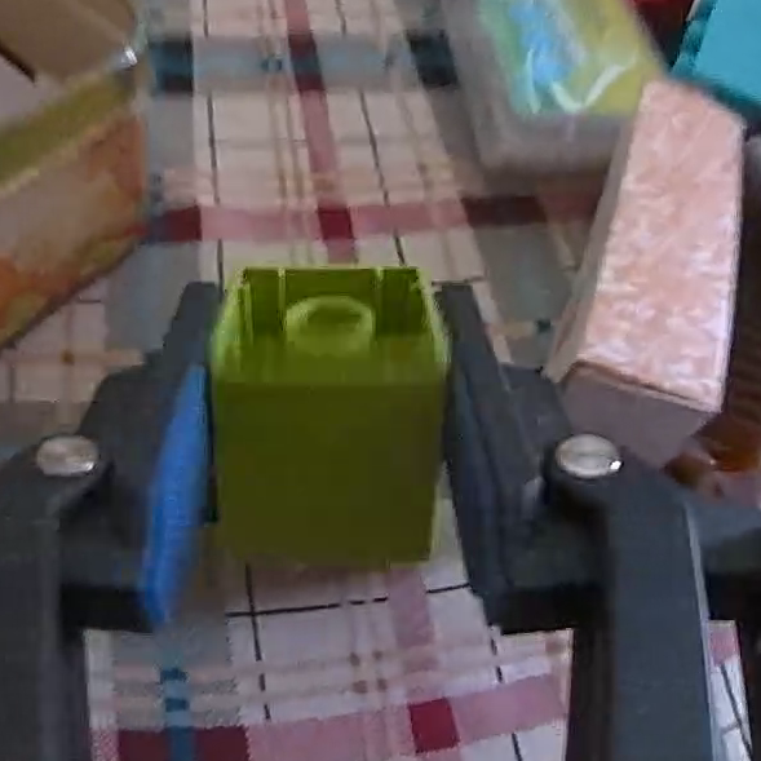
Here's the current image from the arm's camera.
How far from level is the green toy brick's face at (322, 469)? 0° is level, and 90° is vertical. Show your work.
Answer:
Normal (right, down, forward): x=0.02, y=0.59, z=-0.80
Up: x=0.15, y=-0.45, z=-0.88
Result: 63°
